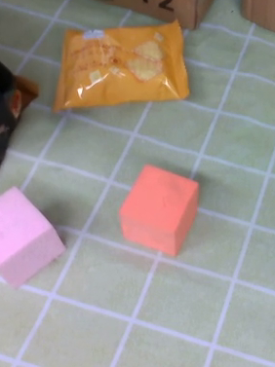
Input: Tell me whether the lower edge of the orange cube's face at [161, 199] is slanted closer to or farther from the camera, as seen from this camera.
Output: closer to the camera
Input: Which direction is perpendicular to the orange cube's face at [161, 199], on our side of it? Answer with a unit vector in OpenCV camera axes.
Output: (-0.07, -0.47, -0.88)
